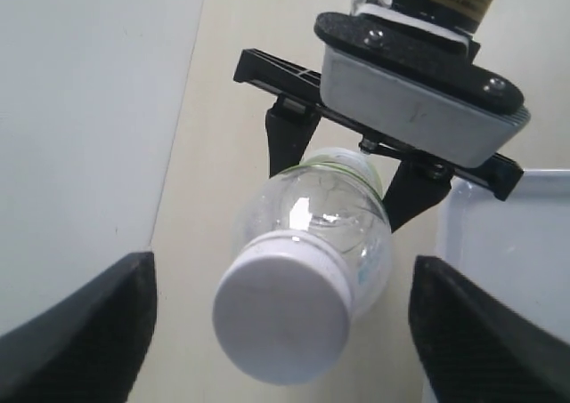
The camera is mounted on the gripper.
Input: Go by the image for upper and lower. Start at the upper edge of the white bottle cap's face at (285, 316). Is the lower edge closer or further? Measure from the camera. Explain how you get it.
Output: Normal (right, down, forward): [-0.21, 0.21, -0.96]
Result: further
